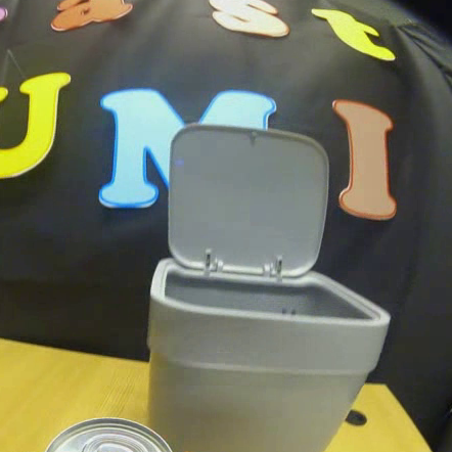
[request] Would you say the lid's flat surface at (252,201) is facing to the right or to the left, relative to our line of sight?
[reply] right
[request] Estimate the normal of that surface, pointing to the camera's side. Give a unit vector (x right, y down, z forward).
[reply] (0.13, 0.19, -0.97)
